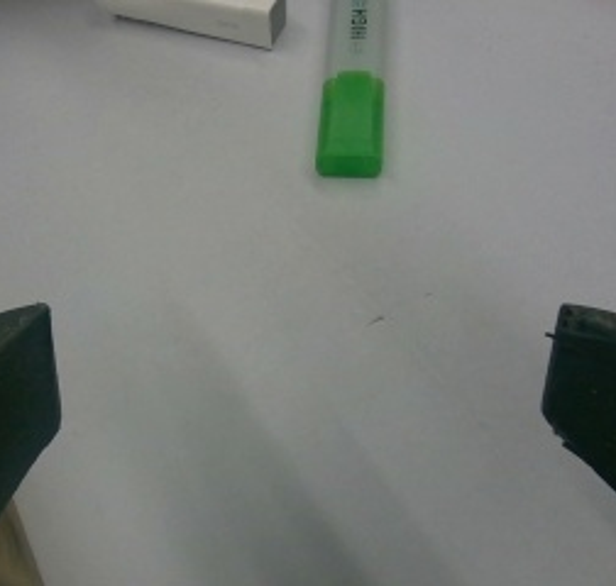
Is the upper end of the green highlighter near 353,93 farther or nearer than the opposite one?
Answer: Farther.
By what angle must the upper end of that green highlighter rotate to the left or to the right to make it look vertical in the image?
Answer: Turn it left by 4 degrees.
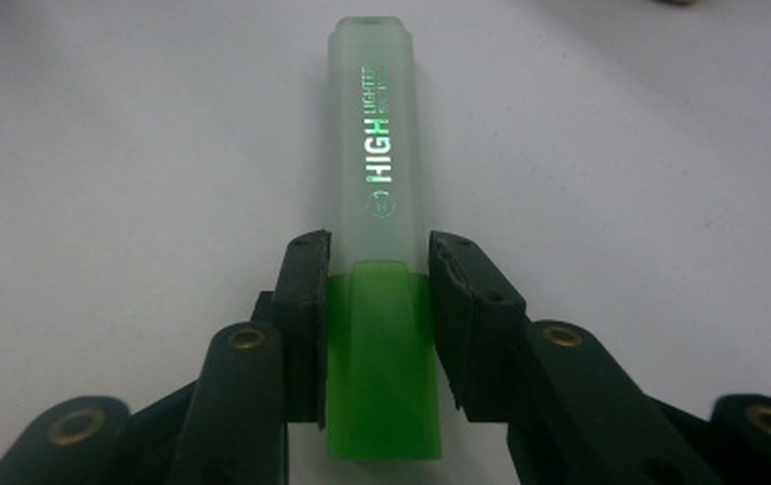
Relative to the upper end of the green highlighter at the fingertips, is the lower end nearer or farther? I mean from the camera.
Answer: Nearer.
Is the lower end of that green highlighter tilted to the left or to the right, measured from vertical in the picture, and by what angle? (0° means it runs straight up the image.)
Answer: Right by 2 degrees.
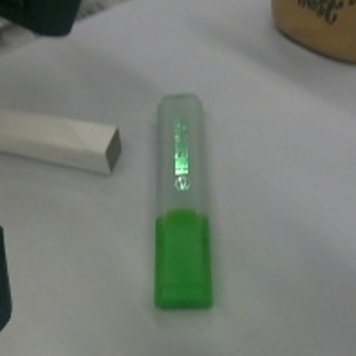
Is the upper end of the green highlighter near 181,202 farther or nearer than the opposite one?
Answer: Farther.
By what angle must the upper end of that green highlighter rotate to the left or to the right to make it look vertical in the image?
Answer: 0 degrees.
